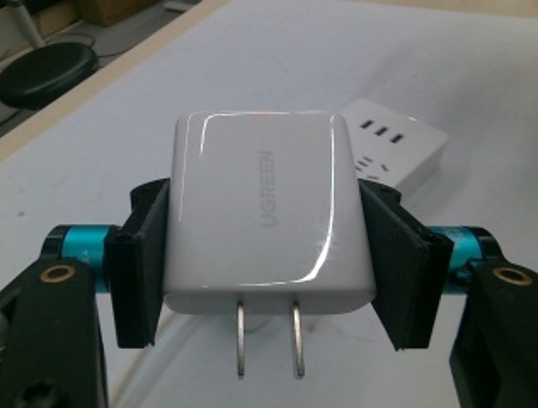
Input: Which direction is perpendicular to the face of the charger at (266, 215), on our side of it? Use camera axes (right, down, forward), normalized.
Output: x=0.07, y=-0.48, z=-0.87
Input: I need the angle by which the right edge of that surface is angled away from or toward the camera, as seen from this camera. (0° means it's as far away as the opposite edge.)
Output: Away by 4°.
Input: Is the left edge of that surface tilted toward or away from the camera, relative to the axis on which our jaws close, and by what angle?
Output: Away by 1°.
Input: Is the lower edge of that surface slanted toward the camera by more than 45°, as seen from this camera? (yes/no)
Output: No.
